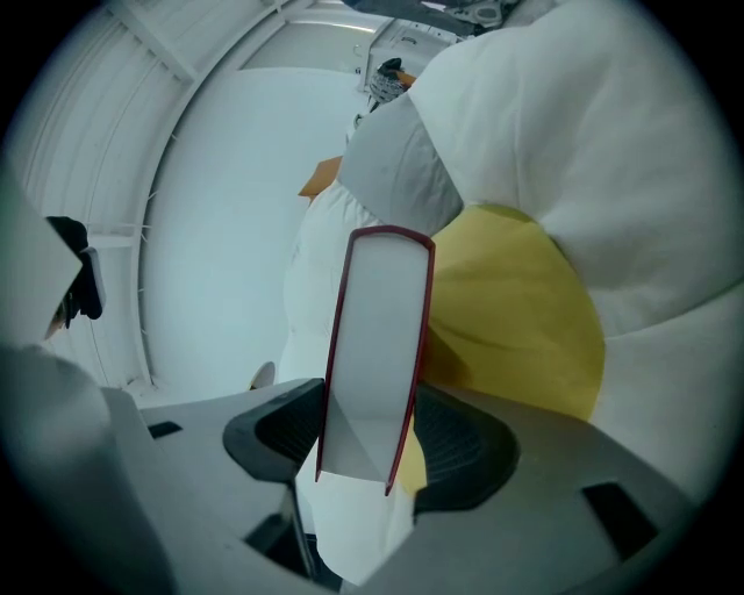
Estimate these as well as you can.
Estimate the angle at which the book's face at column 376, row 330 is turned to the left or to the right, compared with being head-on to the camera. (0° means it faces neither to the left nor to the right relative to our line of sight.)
0°
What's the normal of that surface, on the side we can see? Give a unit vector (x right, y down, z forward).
(-0.02, -0.13, -0.99)
